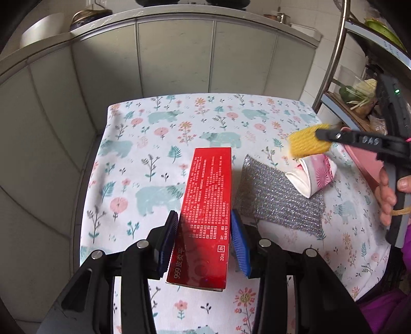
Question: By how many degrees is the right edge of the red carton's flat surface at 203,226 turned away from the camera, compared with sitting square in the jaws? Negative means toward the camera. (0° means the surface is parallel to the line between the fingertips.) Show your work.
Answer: Normal (right, down, forward): x=-0.08, y=-0.68, z=-0.73
Line between the fingertips: x=1.00, y=0.01, z=0.02
Result: -6

